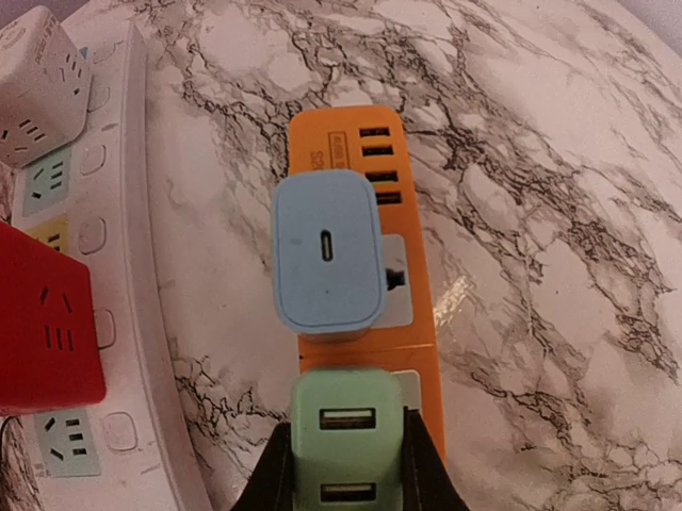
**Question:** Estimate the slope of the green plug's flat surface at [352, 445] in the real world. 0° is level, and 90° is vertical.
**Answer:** 2°.

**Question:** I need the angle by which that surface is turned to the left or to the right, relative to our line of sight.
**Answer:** 2° right.

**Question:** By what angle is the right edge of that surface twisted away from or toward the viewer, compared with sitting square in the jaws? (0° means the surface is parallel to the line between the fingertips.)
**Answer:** 0°.

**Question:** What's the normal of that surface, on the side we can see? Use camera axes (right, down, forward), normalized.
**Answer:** x=0.01, y=-0.31, z=-0.95

